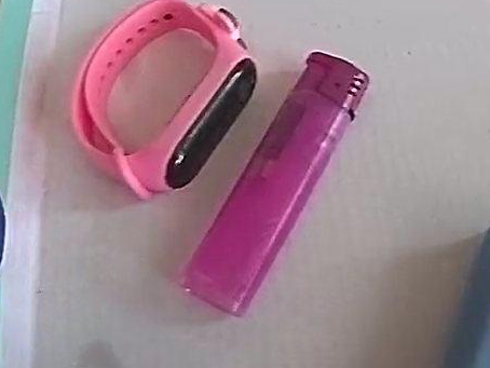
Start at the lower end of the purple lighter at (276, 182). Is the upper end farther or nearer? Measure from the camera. farther
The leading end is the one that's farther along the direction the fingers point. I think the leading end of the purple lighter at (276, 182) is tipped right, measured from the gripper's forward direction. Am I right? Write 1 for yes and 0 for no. 1
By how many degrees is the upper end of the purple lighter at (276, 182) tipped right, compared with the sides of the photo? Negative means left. 28
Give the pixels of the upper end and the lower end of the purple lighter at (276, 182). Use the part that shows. (340, 58) and (209, 304)
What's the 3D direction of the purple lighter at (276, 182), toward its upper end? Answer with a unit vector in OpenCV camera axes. x=0.47, y=-0.85, z=0.25
